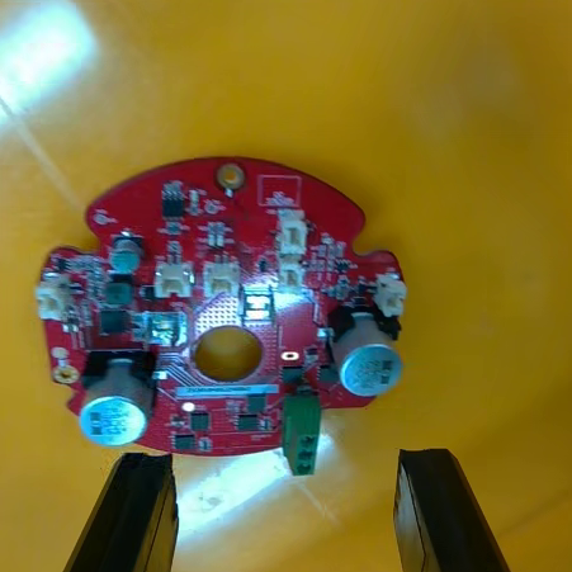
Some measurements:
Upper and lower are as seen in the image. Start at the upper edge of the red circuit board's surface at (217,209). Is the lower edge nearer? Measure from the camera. No.
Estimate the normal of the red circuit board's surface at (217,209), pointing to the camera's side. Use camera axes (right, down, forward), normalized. (0.11, 0.49, -0.86)
